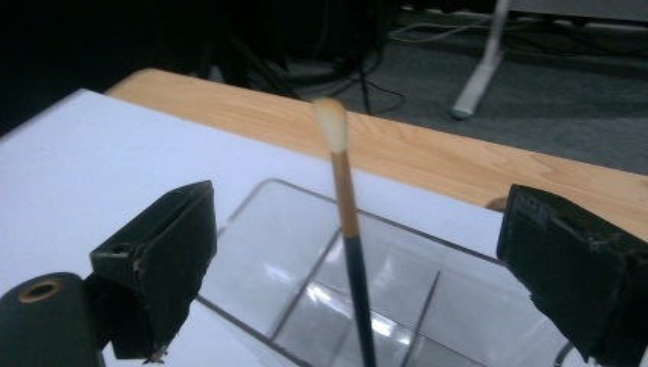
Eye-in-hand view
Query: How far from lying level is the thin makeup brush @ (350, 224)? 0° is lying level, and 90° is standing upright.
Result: 57 degrees
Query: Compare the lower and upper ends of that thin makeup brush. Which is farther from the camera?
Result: the lower end
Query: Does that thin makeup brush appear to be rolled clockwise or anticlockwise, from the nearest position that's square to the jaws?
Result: anticlockwise
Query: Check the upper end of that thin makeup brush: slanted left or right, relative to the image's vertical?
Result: left
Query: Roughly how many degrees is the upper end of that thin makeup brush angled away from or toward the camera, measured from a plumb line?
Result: 33 degrees away from the camera
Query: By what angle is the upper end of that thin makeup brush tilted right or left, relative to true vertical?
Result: 2 degrees left
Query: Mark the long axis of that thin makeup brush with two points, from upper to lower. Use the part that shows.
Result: (331, 96) and (371, 366)
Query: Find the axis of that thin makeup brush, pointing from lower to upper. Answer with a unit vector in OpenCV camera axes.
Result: (-0.16, -0.95, -0.26)
